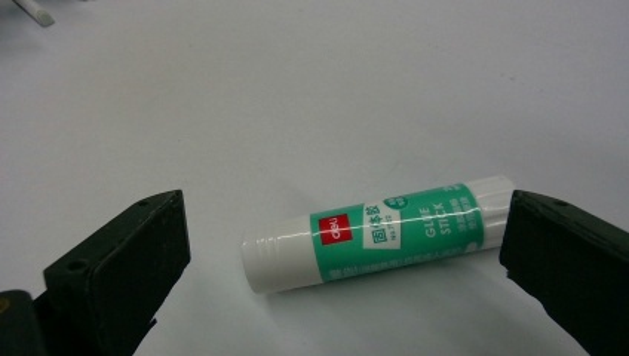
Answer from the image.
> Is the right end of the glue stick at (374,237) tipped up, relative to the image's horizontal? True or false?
true
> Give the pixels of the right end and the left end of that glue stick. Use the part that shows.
(519,202) and (244,268)
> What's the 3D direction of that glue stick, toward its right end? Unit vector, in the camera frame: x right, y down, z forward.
(0.97, -0.24, -0.02)
